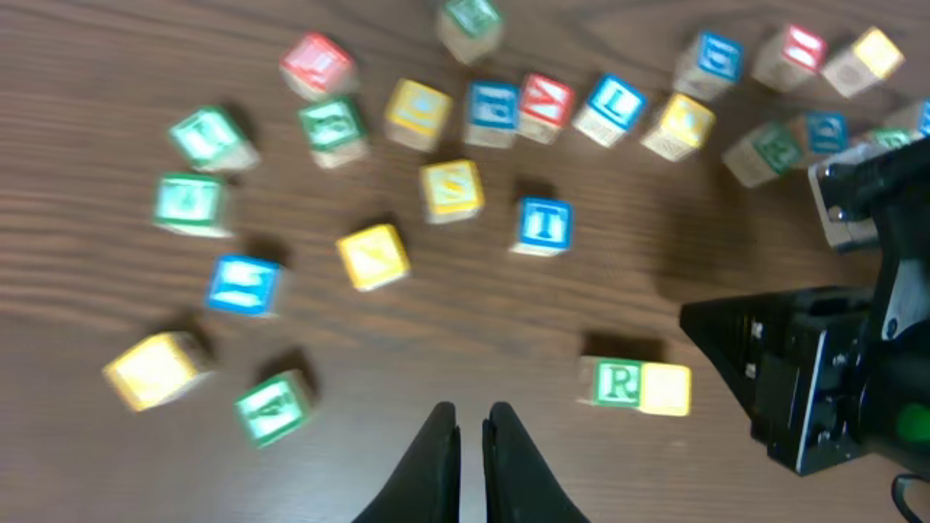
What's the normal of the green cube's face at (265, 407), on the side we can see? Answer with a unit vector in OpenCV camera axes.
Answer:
(0.13, -0.11, -0.99)
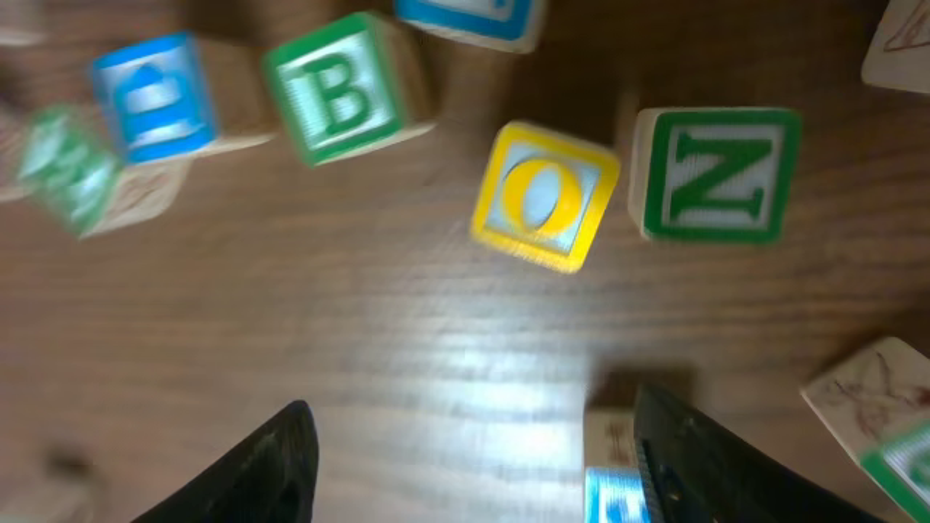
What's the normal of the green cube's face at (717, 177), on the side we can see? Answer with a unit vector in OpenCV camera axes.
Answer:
(-0.23, 0.28, -0.93)
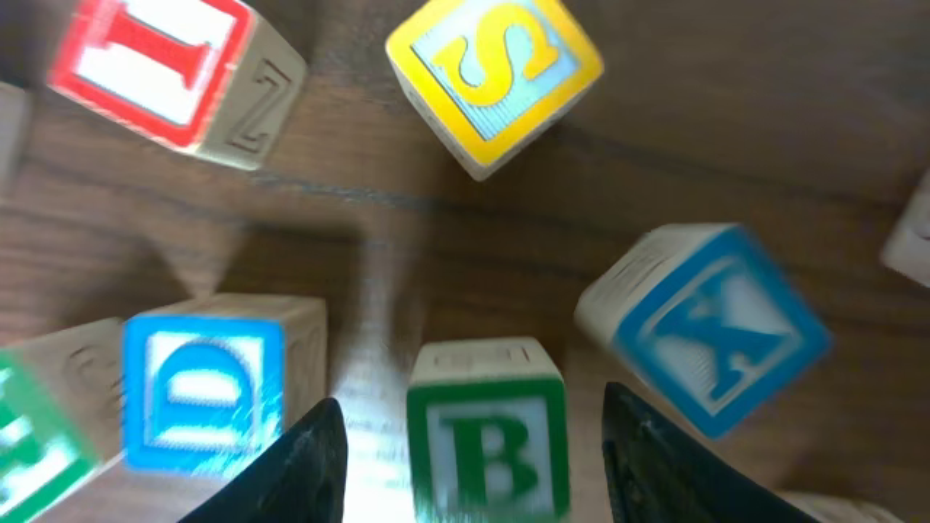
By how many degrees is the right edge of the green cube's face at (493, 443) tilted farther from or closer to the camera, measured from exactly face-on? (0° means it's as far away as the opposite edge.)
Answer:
Farther by 5 deg.
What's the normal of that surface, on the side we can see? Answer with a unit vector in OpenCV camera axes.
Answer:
(0.02, 0.06, -1.00)
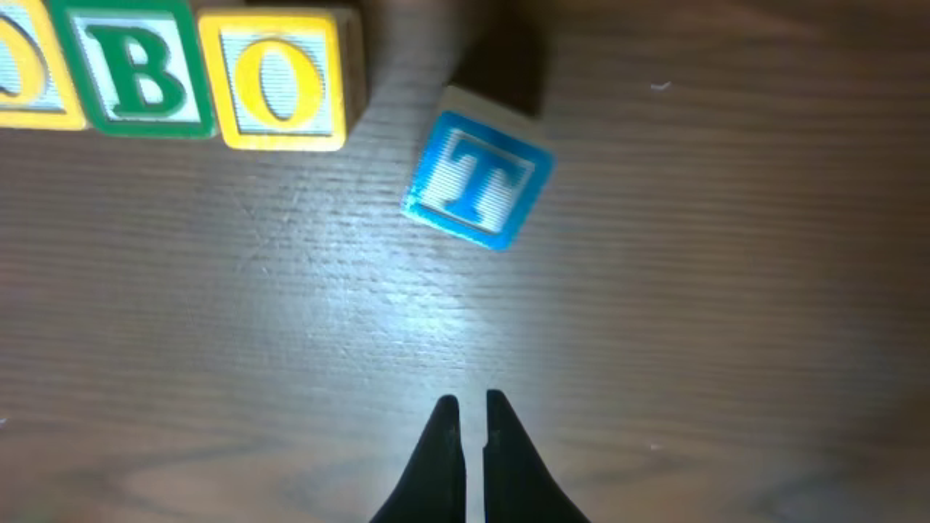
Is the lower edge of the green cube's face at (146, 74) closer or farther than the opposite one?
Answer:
Farther.
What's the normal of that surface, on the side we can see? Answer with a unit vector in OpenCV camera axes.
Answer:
(0.01, 0.50, -0.87)
